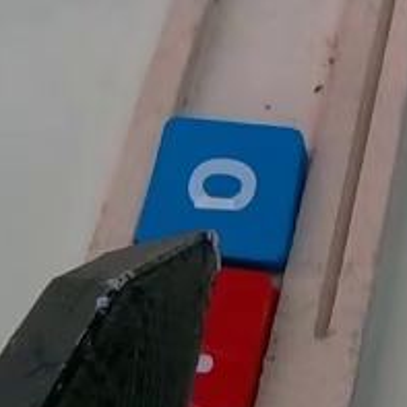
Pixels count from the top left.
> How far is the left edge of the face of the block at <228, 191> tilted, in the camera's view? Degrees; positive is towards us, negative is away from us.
-11
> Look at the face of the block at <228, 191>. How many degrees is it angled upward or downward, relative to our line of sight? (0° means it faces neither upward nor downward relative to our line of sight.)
23 degrees up
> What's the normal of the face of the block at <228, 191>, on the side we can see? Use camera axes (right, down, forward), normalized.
(-0.20, -0.38, -0.90)
